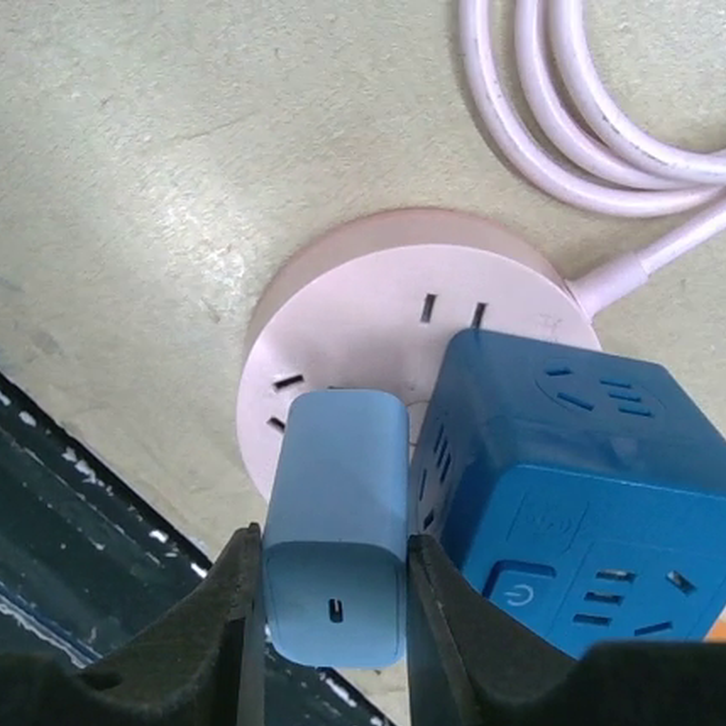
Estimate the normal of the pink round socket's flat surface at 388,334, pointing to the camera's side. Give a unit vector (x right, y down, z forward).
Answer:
x=0.02, y=0.44, z=-0.90
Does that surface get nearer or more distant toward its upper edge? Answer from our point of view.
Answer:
nearer
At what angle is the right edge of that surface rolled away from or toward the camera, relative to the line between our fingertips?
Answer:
0°
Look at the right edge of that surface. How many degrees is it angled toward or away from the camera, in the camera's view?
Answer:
3° away
